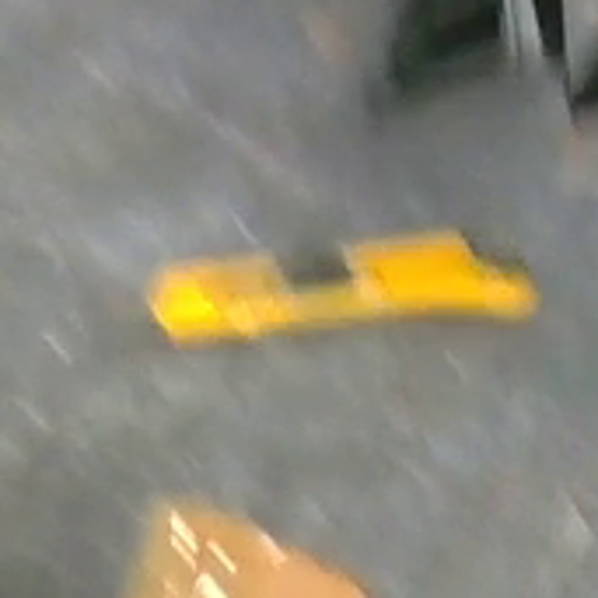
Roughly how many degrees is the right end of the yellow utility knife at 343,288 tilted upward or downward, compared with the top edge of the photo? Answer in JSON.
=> {"direction": "up", "degrees": 6}
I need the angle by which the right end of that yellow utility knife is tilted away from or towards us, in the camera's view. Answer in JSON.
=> {"direction": "away", "degrees": 18}
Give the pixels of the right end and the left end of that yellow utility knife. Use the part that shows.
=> 535,267 and 151,309
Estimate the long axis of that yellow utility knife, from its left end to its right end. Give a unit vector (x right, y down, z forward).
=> x=0.96, y=-0.11, z=0.27
